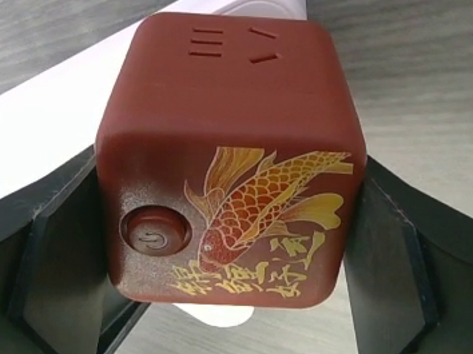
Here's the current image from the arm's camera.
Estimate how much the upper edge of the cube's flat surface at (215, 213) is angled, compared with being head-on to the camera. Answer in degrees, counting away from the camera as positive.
-43
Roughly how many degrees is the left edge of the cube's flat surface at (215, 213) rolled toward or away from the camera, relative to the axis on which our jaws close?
2 deg away
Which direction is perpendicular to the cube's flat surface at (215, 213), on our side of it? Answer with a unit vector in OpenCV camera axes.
[-0.04, 0.63, -0.77]
